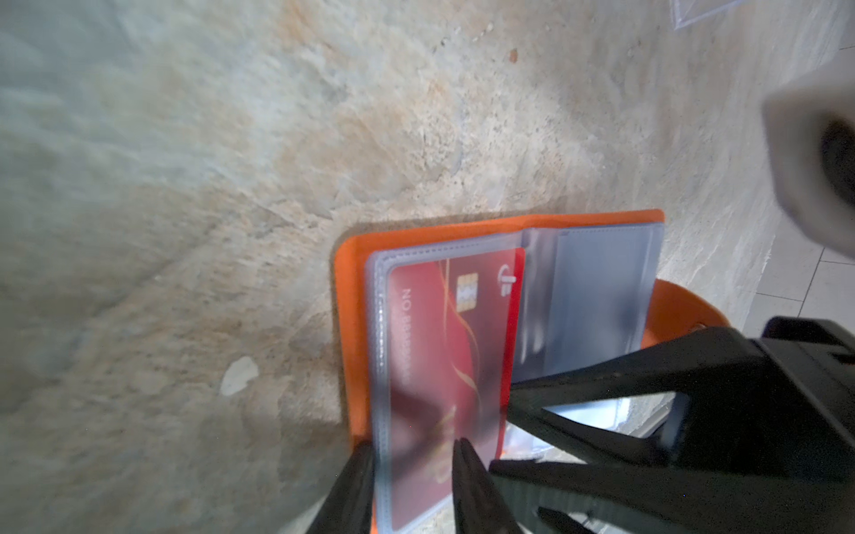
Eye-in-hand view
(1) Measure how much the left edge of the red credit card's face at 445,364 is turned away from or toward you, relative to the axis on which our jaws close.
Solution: 31 deg toward
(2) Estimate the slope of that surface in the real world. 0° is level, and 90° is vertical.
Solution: 1 deg
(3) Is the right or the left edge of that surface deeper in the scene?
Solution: right
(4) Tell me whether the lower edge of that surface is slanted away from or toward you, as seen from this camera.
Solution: away
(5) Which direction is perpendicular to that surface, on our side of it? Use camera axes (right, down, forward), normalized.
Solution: [0.57, 0.19, -0.80]
